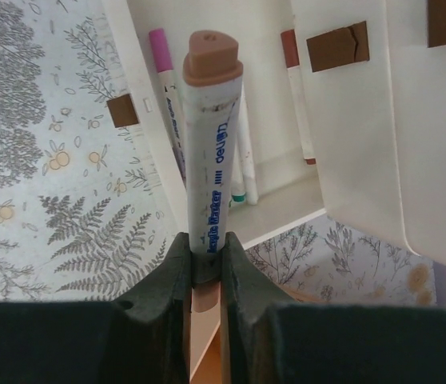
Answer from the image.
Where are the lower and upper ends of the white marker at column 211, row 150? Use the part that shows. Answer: column 207, row 260 and column 215, row 30
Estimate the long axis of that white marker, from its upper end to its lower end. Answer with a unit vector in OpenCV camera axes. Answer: x=-0.05, y=0.69, z=0.72
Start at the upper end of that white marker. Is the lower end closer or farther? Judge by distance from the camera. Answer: farther
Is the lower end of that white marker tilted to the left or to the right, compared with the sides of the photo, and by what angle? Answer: to the left by 2 deg
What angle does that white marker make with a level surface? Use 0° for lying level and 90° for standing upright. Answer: 32 deg
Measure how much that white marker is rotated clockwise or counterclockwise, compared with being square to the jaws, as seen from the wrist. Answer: clockwise by 2 deg
